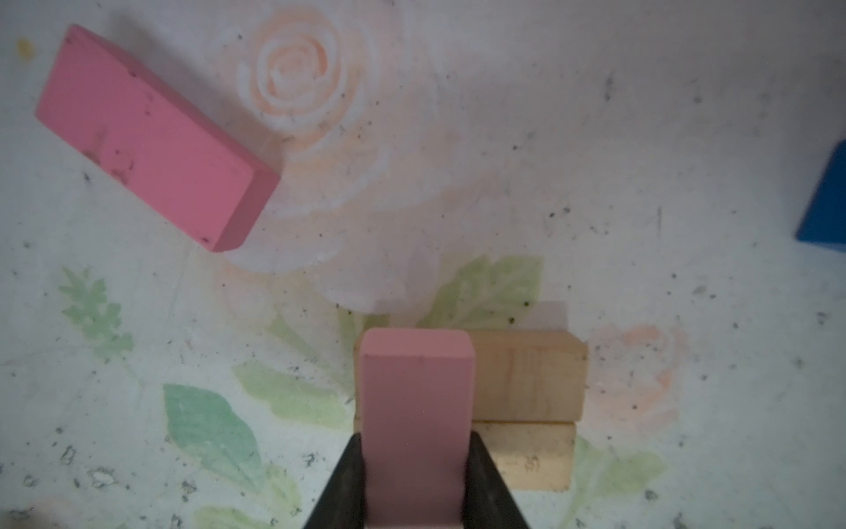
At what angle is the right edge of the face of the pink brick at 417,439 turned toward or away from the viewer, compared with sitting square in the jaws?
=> Toward by 3 degrees
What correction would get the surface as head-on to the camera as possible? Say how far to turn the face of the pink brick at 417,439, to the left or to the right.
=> Turn it right by 2 degrees
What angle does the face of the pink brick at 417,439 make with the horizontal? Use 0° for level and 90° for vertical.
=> 3 degrees
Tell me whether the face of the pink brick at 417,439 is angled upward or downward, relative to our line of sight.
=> Down
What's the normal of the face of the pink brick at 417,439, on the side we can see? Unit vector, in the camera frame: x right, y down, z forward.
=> (-0.01, 0.21, -0.98)
